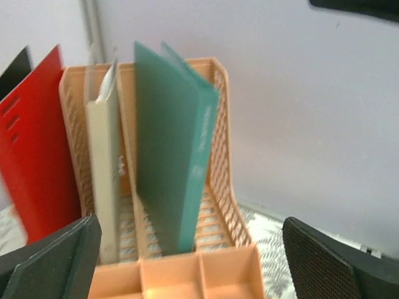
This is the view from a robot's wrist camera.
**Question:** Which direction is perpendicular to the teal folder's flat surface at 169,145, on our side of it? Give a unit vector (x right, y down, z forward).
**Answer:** [-0.90, 0.11, -0.42]

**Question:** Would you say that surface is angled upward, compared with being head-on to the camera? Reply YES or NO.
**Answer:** NO

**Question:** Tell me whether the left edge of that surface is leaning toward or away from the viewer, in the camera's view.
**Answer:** away

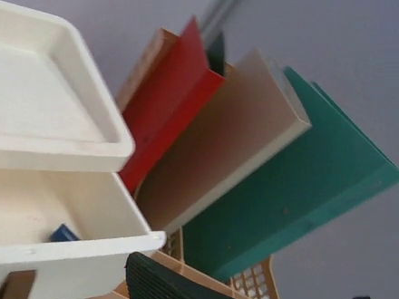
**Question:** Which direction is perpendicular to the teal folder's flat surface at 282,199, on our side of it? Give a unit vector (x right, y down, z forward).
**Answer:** [-0.68, -0.44, -0.59]

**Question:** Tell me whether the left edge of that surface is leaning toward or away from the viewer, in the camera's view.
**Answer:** away

